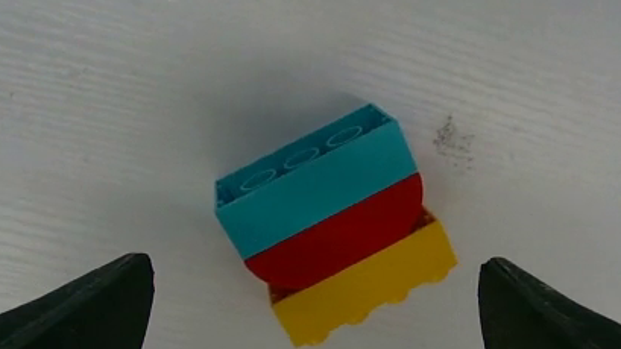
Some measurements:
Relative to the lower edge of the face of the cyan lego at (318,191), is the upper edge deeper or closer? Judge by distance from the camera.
closer
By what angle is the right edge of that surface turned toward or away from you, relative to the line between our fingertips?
10 degrees away
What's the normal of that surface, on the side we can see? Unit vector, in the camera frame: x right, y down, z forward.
x=0.13, y=0.25, z=-0.96
